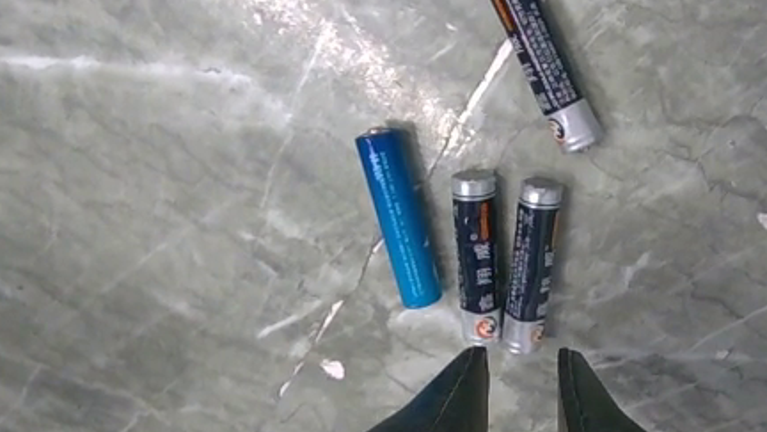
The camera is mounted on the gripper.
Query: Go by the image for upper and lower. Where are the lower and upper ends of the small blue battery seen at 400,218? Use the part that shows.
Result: 423,307 and 377,128
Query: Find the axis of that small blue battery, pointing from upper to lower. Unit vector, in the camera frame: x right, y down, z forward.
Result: (0.24, 0.95, 0.19)
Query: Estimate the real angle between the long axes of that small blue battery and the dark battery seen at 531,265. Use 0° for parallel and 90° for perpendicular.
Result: 19 deg
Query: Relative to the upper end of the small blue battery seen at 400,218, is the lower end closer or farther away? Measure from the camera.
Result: farther away
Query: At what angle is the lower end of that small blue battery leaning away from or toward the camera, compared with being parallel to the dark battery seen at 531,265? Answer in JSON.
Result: {"direction": "toward", "degrees": 12}
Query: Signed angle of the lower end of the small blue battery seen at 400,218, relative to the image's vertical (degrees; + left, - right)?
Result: -15
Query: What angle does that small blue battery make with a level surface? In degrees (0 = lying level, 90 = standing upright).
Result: 2 deg
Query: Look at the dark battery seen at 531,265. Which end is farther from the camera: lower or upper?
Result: lower
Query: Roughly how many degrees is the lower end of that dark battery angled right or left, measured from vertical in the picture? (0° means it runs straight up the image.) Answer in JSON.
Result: {"direction": "left", "degrees": 7}
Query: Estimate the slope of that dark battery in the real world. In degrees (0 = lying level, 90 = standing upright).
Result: 3 deg
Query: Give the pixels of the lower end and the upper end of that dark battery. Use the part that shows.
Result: 520,353 and 542,178
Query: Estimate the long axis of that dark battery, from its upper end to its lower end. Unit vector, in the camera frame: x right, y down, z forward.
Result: (-0.02, 0.92, 0.40)
